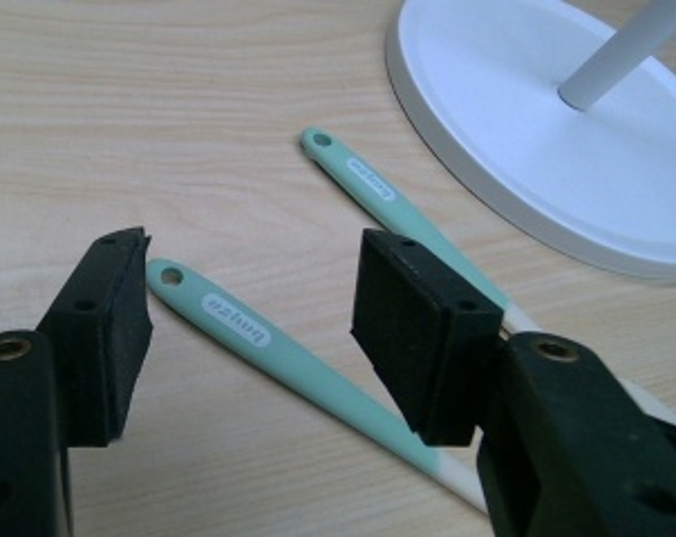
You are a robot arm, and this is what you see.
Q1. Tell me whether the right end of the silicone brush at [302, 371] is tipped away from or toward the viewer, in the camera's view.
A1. away

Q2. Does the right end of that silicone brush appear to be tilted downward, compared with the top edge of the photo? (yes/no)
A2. yes

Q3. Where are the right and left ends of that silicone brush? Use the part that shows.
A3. [490, 501] and [148, 264]

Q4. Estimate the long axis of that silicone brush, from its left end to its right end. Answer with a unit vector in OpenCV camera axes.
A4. [0.82, 0.57, 0.12]

